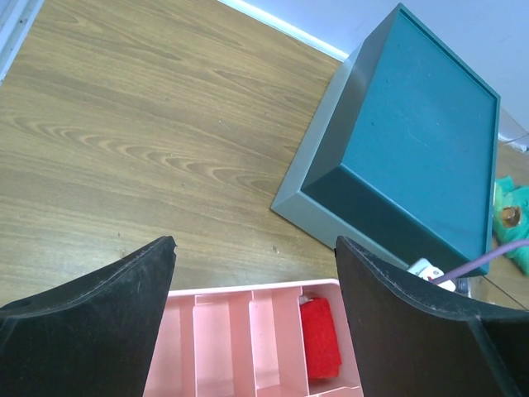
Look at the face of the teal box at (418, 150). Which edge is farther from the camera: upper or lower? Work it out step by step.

Normal (right, down, forward): (0.42, -0.30, -0.85)
Result: Upper.

